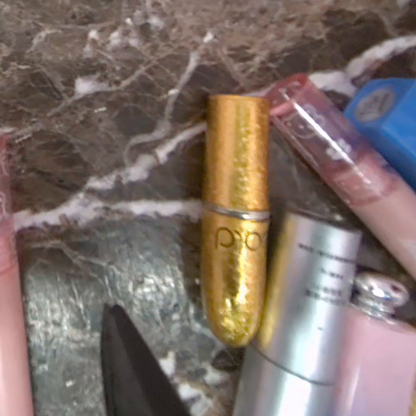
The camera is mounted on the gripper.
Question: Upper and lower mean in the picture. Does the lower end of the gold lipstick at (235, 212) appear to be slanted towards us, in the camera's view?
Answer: No.

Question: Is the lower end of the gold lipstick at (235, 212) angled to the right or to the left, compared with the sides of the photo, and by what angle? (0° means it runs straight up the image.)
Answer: To the left by 2 degrees.

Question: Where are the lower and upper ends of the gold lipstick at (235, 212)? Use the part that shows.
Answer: (230, 346) and (239, 95)

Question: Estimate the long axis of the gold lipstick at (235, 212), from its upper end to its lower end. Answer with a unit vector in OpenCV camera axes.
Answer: x=-0.10, y=0.97, z=0.23

